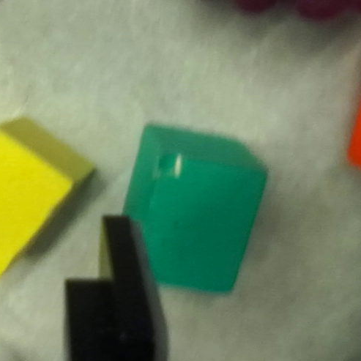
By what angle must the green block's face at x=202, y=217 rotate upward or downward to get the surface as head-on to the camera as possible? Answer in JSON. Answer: {"turn": "up", "degrees": 22}
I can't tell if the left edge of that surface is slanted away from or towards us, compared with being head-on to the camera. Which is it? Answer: towards
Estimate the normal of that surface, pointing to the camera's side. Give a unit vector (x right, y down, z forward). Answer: (0.20, 0.32, -0.93)
